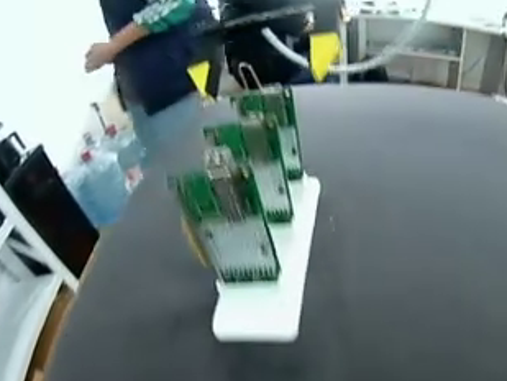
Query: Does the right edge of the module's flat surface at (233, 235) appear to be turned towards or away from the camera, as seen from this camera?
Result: towards
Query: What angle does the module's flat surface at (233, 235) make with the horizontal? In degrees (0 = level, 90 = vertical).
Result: 89°
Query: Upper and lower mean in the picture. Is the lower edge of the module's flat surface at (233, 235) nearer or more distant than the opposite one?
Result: more distant
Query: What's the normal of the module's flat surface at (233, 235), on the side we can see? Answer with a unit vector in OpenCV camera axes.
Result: x=-0.15, y=0.60, z=-0.78
